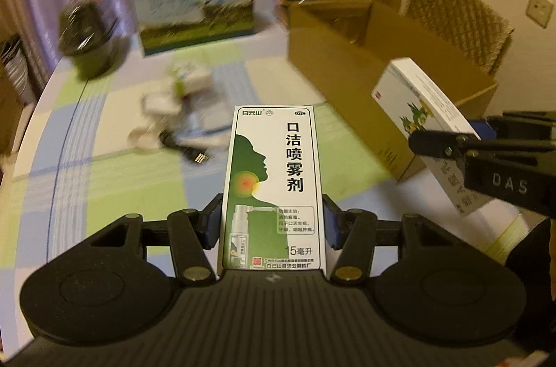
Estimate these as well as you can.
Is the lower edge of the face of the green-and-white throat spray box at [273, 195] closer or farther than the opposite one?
closer

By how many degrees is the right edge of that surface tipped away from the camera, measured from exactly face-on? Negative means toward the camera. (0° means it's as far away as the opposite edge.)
0

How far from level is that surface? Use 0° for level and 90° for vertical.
8 degrees

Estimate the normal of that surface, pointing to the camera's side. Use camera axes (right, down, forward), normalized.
x=0.02, y=-0.42, z=-0.91

